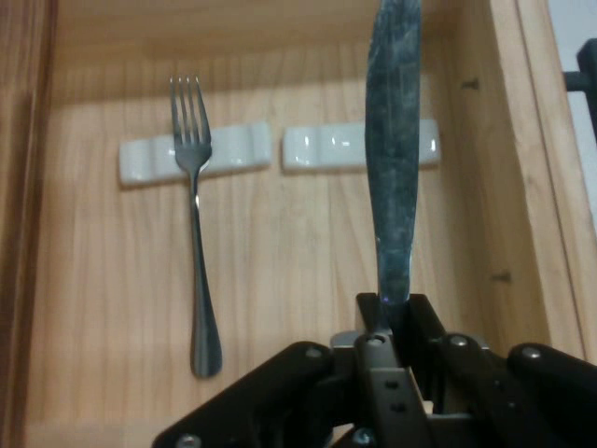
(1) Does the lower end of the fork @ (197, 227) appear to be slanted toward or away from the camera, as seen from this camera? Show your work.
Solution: Ends: lower (206, 377); upper (186, 77)
Axis, upper to lower (right, down, forward): [0.10, 0.97, -0.21]
Result: toward
